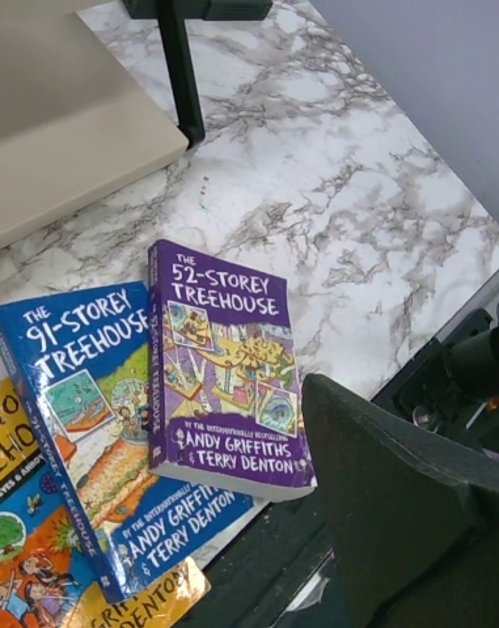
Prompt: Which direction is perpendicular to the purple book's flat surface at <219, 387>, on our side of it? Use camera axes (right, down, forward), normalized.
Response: x=0.63, y=-0.50, z=-0.59

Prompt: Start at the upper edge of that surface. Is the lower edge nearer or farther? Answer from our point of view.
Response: Nearer.

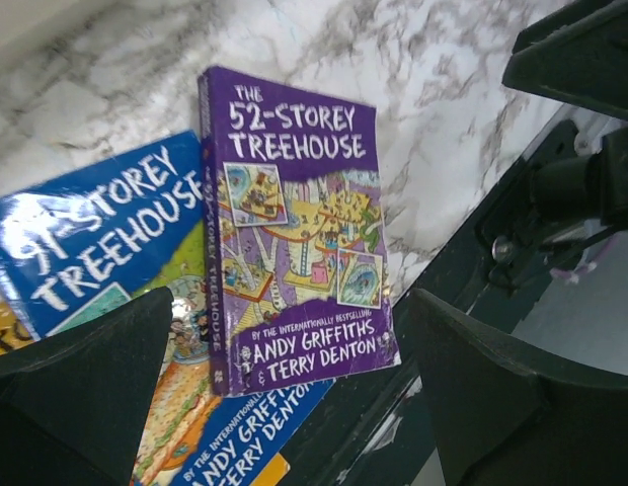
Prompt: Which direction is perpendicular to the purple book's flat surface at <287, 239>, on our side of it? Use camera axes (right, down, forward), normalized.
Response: x=0.60, y=-0.20, z=-0.77

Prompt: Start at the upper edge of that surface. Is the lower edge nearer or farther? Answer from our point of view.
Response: Nearer.

